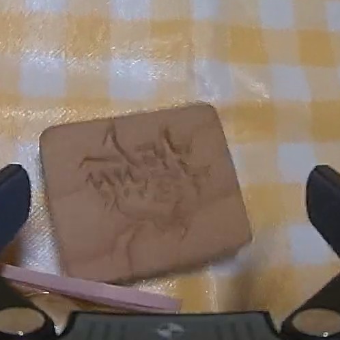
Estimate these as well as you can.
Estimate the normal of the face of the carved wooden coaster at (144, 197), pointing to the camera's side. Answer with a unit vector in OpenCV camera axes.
x=0.34, y=-0.39, z=-0.85
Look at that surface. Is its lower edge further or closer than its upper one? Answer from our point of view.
closer
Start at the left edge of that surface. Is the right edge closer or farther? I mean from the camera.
farther
